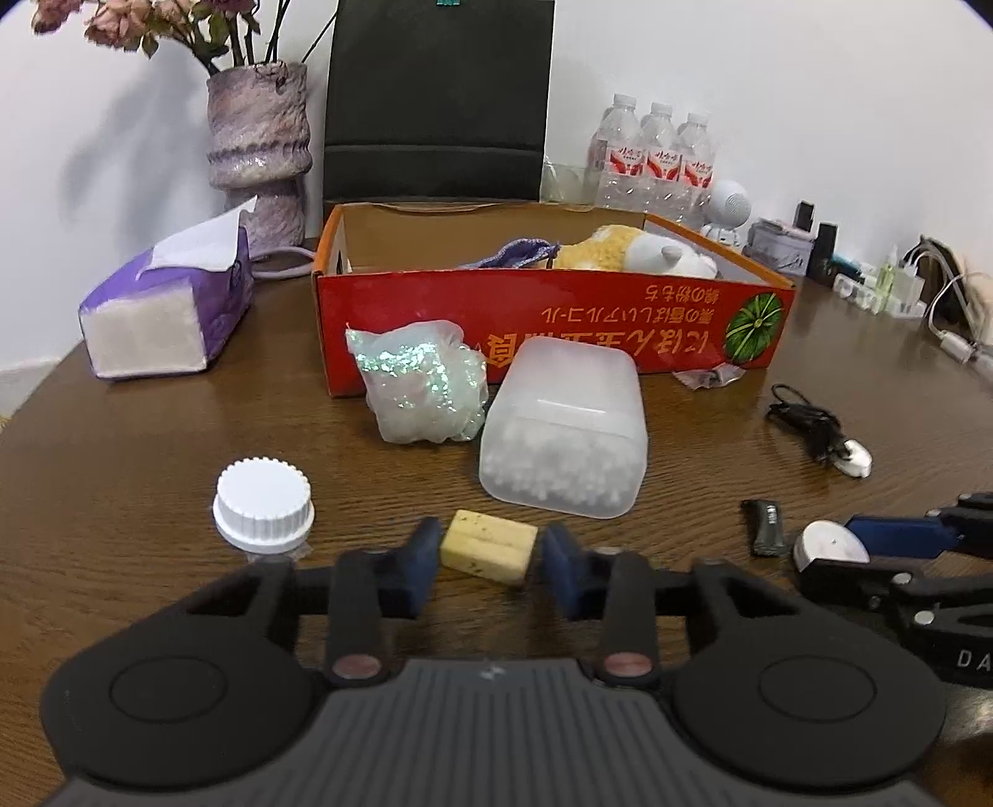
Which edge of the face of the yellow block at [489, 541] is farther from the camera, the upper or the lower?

upper

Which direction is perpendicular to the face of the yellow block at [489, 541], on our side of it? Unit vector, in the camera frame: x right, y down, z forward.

[0.06, -0.82, -0.57]

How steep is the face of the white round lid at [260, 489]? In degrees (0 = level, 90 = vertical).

11°

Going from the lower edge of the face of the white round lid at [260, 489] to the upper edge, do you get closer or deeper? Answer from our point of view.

deeper

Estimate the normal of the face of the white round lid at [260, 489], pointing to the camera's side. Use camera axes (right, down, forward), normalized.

[0.22, -0.88, -0.43]

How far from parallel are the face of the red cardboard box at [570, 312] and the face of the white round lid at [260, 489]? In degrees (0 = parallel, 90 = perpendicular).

82°

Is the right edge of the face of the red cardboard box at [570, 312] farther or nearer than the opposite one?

farther

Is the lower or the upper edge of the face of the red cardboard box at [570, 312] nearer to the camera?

upper

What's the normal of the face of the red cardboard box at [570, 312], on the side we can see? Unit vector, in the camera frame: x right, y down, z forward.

[0.25, 0.59, -0.77]

